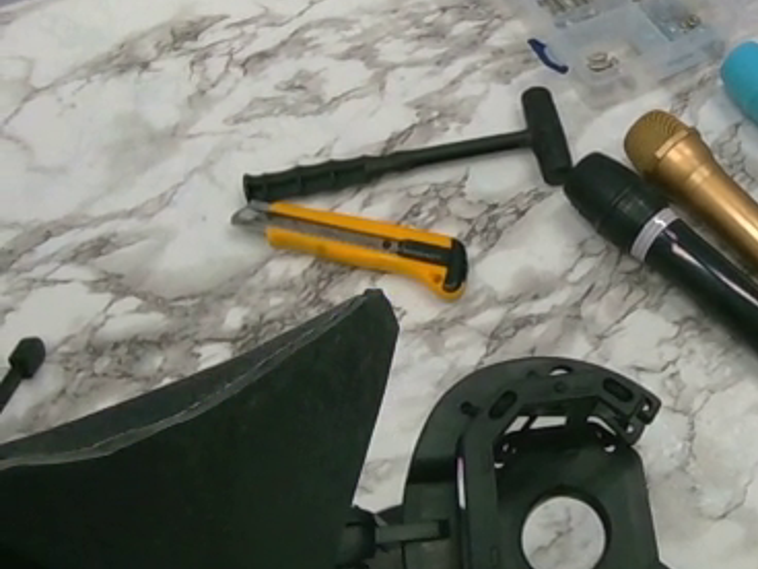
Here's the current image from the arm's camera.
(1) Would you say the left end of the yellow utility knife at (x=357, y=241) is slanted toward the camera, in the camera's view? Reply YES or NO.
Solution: NO
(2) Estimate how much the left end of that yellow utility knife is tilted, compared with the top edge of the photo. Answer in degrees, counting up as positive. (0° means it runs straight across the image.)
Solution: 12
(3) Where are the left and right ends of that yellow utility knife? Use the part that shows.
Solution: (x=234, y=214) and (x=470, y=266)
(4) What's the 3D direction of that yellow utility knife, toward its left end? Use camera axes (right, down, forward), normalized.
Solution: x=-0.92, y=-0.22, z=0.32
